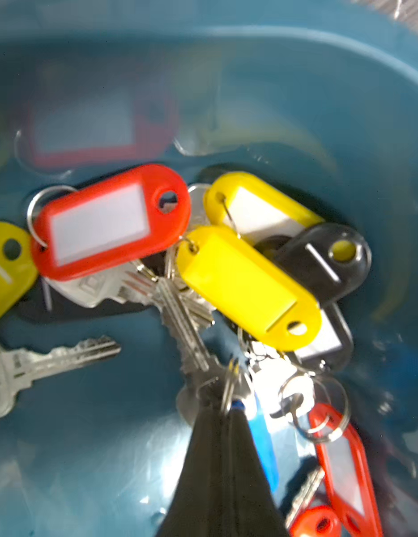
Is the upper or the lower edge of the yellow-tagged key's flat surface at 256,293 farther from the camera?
The lower edge.

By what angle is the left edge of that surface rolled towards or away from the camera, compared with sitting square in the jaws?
3° away from the camera.

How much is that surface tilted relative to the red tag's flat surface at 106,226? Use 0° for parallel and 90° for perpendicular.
11°.

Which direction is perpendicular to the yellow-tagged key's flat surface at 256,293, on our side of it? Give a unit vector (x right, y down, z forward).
(-0.06, 0.24, -0.97)

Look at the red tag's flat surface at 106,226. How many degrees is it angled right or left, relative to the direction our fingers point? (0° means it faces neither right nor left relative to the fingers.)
8° left.

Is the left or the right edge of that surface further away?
The left edge.

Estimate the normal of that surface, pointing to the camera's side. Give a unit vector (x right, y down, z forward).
(-0.15, 0.07, -0.99)

